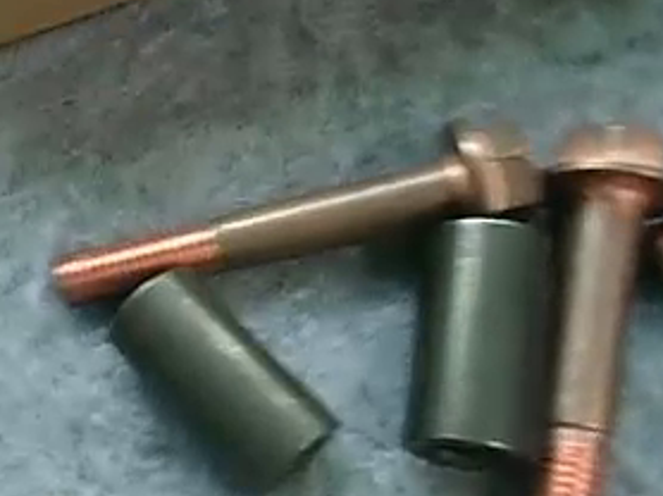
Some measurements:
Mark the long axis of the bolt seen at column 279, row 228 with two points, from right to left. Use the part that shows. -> column 538, row 165 and column 55, row 283
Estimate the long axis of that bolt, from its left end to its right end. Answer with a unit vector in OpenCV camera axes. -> x=0.97, y=-0.23, z=0.05
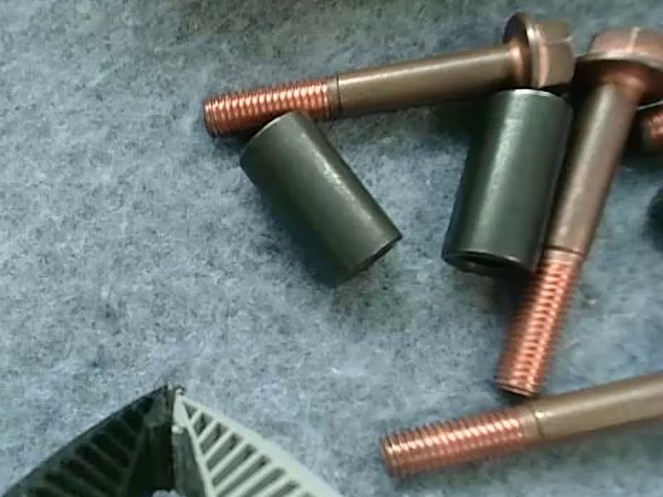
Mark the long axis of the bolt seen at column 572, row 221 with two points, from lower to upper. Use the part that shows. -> column 515, row 393 and column 633, row 27
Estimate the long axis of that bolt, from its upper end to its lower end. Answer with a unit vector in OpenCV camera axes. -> x=-0.29, y=0.95, z=-0.12
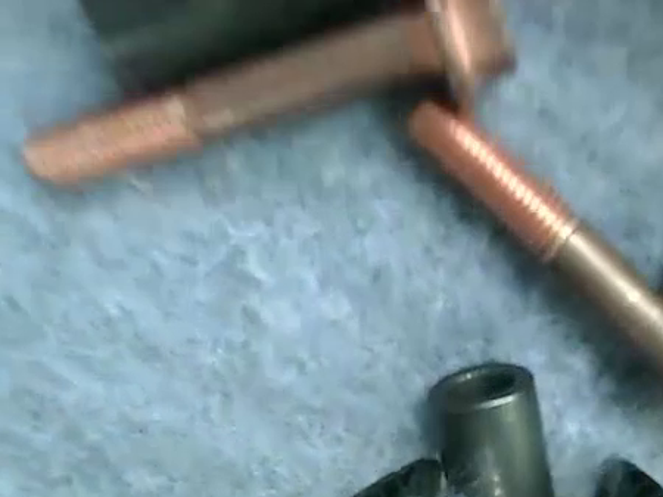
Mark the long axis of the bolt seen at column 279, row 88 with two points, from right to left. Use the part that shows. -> column 506, row 20 and column 27, row 165
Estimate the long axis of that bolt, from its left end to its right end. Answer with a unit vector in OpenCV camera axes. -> x=0.90, y=-0.24, z=-0.37
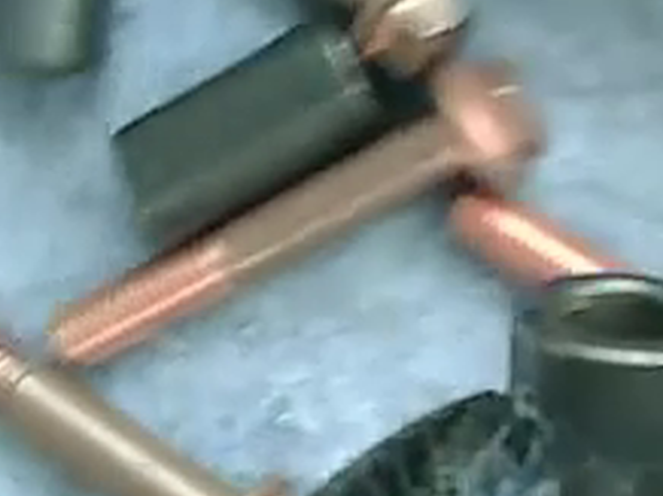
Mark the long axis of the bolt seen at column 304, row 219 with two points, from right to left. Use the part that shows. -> column 529, row 100 and column 56, row 351
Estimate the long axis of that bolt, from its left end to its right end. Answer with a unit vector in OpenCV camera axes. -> x=0.82, y=-0.44, z=-0.37
